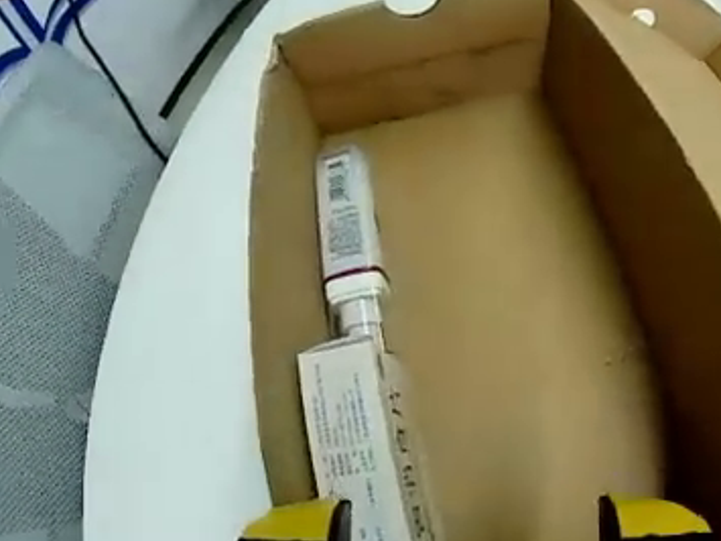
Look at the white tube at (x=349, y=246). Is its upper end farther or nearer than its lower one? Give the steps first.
Ends: upper (x=342, y=148); lower (x=360, y=343)
Axis, lower to upper (right, down, forward): [-0.11, -0.90, 0.43]
Result: Farther.
